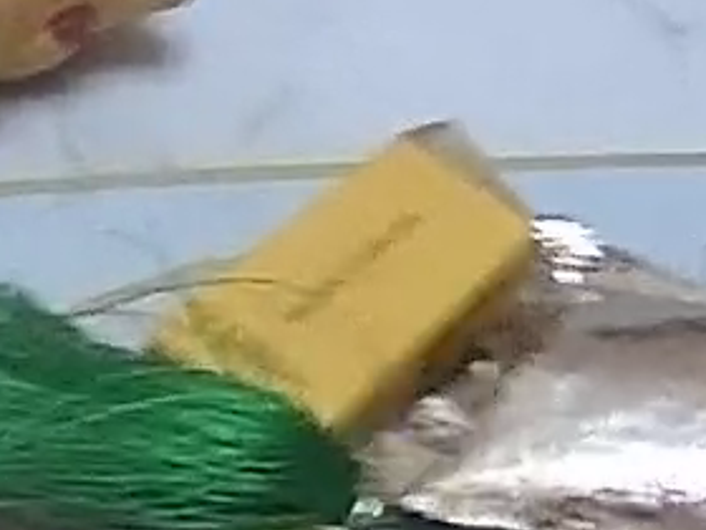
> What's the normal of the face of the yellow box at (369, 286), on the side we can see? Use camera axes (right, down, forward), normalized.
x=0.26, y=-0.69, z=-0.68
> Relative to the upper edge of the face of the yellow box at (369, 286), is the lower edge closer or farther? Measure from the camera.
Closer.
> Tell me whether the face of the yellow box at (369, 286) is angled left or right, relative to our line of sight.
Right.
